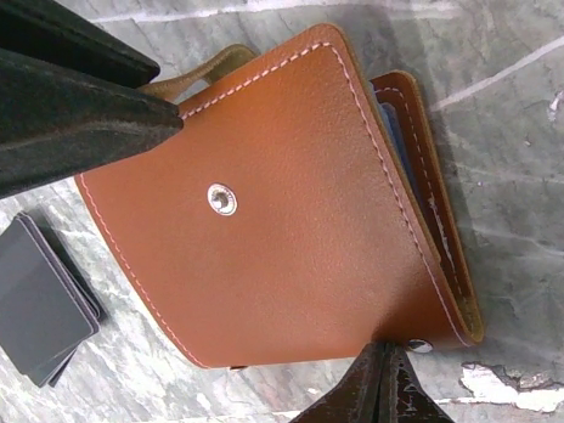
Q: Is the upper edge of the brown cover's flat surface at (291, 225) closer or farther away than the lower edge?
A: closer
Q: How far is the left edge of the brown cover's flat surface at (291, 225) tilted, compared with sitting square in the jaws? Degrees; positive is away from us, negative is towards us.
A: 18
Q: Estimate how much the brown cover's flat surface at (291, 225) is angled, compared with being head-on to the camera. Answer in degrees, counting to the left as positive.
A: 33
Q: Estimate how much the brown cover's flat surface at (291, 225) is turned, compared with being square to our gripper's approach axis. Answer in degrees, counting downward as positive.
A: -18
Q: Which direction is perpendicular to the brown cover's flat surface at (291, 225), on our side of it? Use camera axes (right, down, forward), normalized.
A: [-0.51, 0.38, -0.77]
